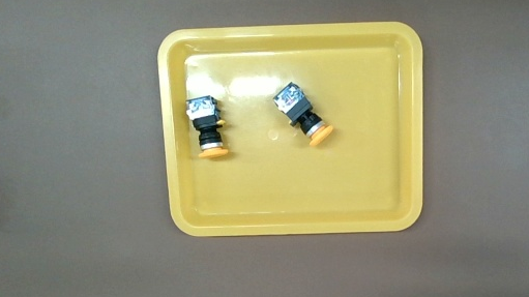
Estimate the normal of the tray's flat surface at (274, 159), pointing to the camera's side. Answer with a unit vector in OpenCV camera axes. (-0.16, 0.01, -0.99)
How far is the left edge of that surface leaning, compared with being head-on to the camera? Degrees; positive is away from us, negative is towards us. 8
